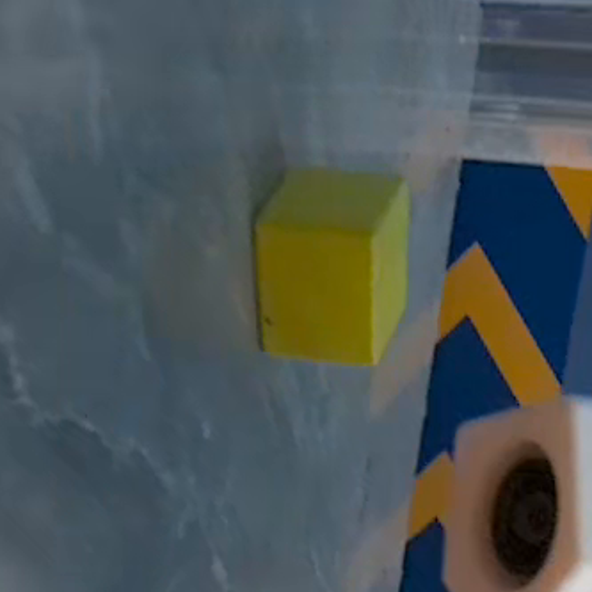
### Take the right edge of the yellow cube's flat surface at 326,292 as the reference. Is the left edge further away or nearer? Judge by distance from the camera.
Further away

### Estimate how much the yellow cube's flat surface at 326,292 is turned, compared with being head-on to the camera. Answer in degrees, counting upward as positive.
-23

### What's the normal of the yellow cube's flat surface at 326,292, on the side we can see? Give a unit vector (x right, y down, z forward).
(-0.29, 0.38, -0.88)

